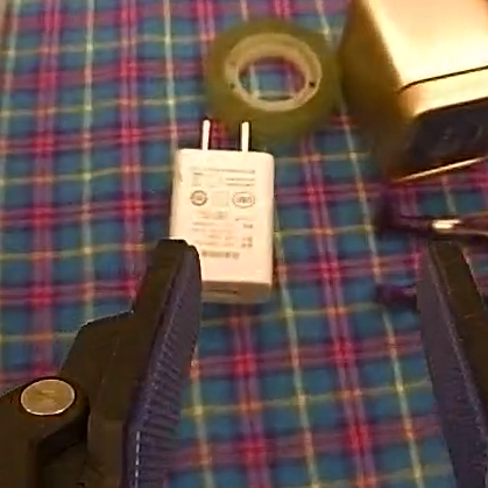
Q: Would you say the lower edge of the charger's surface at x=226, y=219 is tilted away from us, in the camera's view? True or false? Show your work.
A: Normal (right, down, forward): (0.06, -0.36, -0.93)
Result: false
